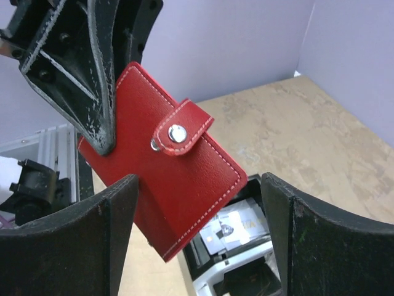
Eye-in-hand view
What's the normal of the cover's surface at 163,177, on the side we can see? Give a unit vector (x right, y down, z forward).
(-0.42, -0.04, -0.91)
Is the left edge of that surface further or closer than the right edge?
further
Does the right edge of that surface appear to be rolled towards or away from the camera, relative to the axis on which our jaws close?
towards
